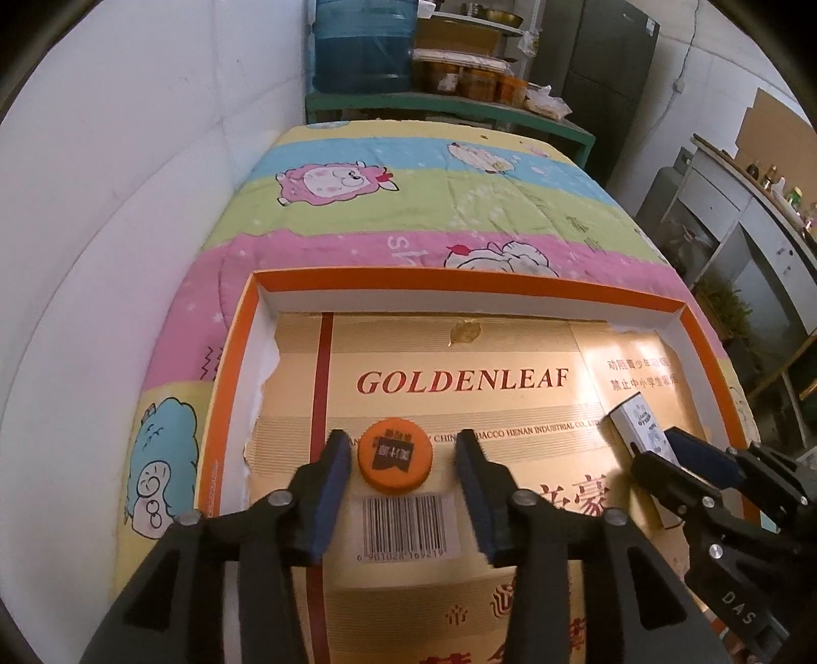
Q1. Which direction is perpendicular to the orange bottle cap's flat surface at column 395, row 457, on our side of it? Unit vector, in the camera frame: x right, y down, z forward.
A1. [0.05, -0.61, -0.79]

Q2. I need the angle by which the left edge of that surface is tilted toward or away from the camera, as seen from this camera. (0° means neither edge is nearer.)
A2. Toward the camera by 1 deg.

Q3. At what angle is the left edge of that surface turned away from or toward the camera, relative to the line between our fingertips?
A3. Toward the camera by 2 deg.

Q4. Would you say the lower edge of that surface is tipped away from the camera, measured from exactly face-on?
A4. No.

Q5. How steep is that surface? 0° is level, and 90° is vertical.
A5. 2 deg.

